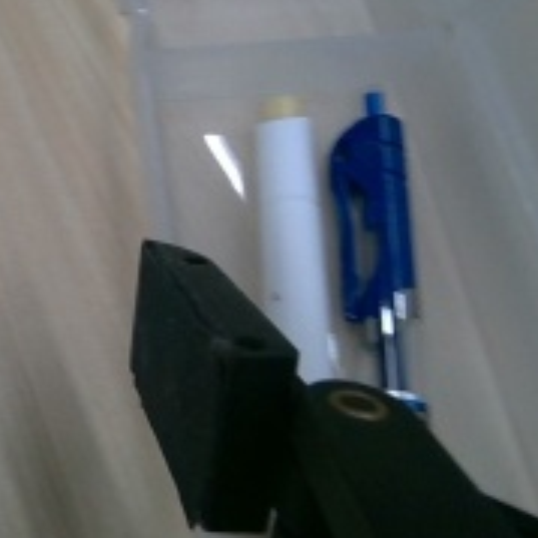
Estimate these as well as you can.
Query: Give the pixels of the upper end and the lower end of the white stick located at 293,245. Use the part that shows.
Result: 279,114 and 308,377
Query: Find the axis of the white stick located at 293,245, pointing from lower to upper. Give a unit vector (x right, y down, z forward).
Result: x=-0.08, y=-0.95, z=0.30
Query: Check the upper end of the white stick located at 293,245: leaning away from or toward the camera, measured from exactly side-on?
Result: Away.
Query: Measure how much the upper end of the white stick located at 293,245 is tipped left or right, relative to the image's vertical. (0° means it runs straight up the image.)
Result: Left by 6 deg.
